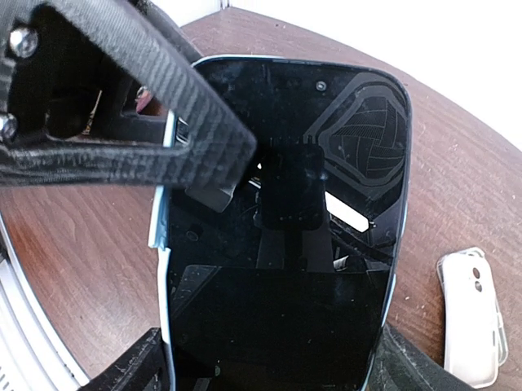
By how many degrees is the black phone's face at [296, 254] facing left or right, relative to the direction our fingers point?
left by 1°
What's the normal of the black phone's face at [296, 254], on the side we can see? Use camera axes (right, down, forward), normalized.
x=-0.05, y=0.03, z=-1.00
